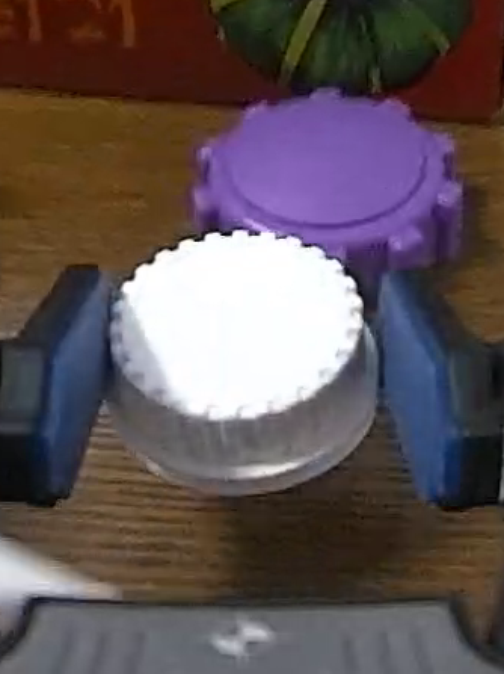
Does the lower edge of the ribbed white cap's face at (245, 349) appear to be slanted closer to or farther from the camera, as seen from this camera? closer
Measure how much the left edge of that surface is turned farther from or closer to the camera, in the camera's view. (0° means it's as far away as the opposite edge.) 7 degrees farther
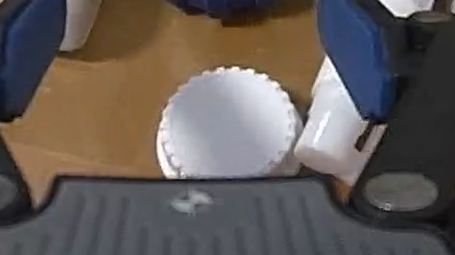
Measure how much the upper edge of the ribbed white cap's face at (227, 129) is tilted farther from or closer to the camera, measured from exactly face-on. 23 degrees farther
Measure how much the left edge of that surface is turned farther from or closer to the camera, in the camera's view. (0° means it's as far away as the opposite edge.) 6 degrees farther
